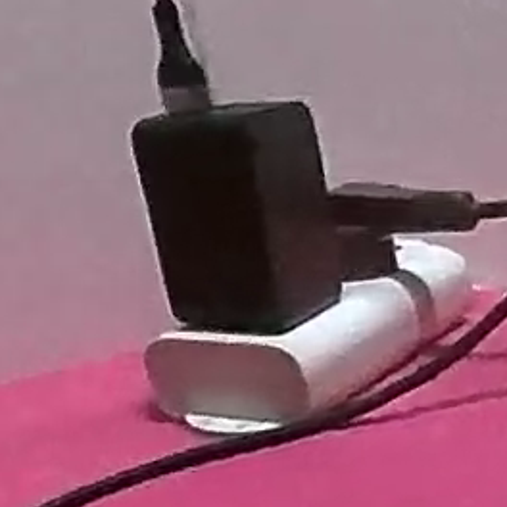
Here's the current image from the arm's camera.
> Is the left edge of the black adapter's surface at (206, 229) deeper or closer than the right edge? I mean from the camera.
Deeper
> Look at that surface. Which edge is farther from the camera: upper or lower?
Lower
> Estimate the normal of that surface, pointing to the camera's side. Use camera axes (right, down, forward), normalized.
(-0.39, 0.28, -0.88)
